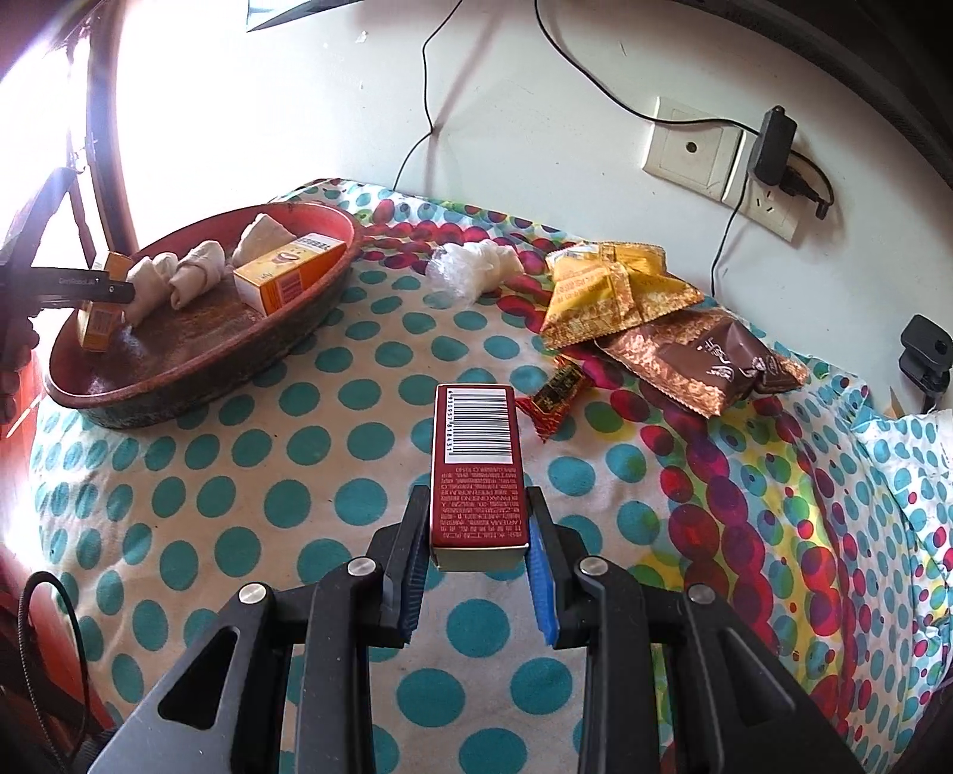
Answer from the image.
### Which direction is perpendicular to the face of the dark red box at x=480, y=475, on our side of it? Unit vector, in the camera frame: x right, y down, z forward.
(0.00, -0.70, -0.72)

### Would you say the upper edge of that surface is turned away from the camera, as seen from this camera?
yes

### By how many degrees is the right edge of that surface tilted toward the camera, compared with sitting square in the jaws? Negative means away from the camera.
0

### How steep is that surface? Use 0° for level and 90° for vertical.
6°

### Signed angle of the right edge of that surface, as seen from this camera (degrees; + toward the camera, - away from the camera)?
-1

